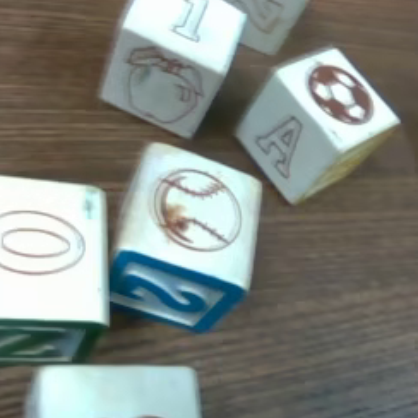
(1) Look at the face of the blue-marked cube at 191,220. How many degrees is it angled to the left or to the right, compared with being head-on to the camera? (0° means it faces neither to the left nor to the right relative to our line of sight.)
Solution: 21° right
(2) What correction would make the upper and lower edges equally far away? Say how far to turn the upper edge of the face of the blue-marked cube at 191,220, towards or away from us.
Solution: turn it 31° towards us
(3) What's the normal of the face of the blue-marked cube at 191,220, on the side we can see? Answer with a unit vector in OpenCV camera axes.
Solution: (0.34, -0.50, -0.80)
